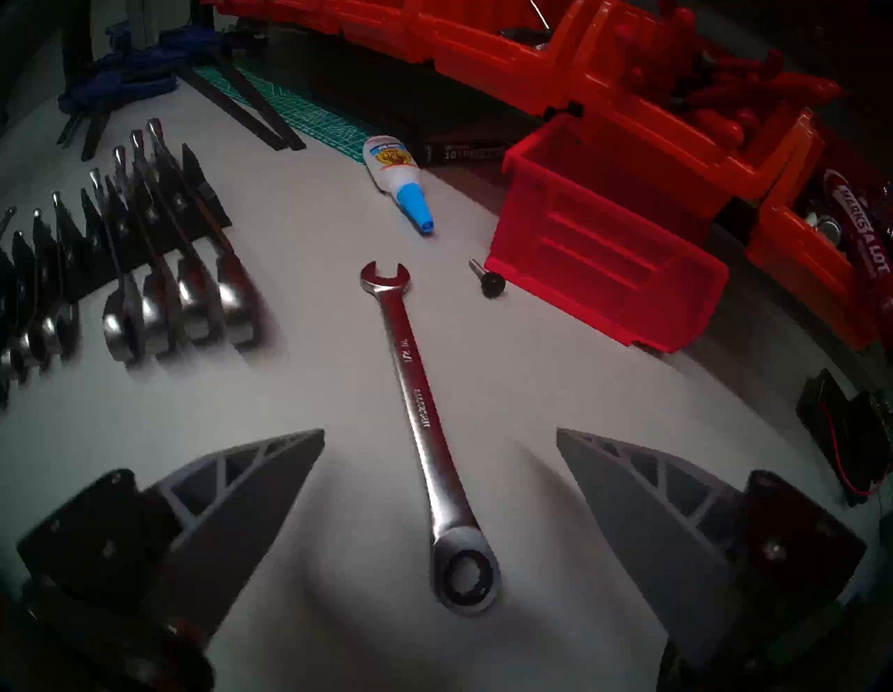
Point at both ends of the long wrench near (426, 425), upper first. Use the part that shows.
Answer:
(380, 259) and (480, 611)
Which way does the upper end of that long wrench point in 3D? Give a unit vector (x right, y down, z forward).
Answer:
[-0.29, -0.82, 0.50]
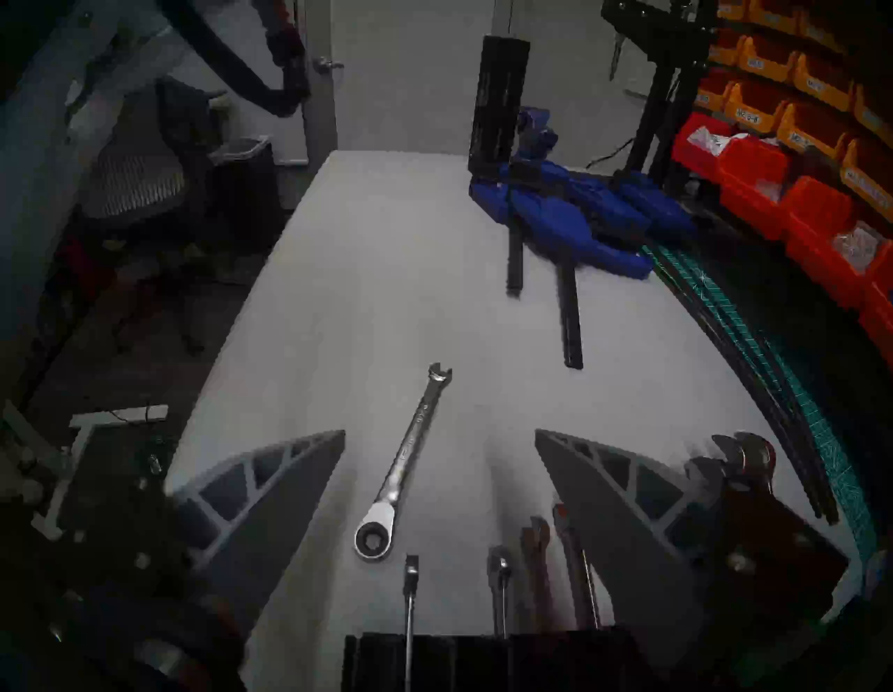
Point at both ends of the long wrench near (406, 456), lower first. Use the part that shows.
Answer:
(362, 558) and (444, 365)
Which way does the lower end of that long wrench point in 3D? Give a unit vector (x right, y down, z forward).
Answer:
[-0.28, 0.63, -0.72]
